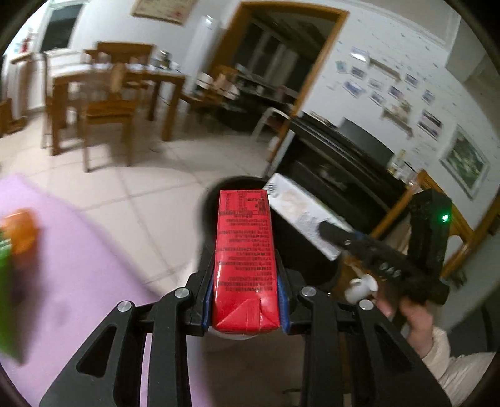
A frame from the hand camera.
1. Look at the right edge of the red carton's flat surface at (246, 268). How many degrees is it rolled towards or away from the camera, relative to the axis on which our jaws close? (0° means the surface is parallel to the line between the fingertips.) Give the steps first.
Normal (right, down, forward): x=0.00, y=-0.67, z=-0.75
Line between the fingertips: x=1.00, y=0.01, z=0.04
Result: 2 degrees towards
